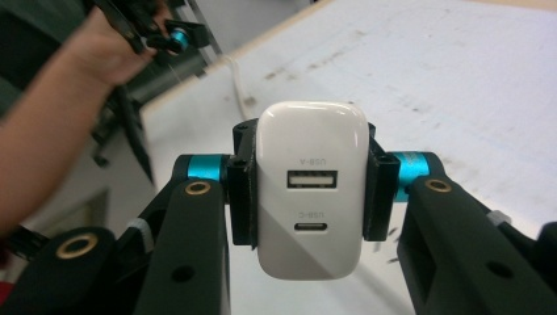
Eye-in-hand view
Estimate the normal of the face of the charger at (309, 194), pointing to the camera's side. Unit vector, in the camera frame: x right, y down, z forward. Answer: [-0.04, 0.20, -0.98]
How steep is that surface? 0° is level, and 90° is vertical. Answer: 58 degrees
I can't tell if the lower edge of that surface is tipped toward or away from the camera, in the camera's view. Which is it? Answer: away
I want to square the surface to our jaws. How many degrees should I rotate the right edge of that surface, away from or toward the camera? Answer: turn it 3 degrees away from the camera
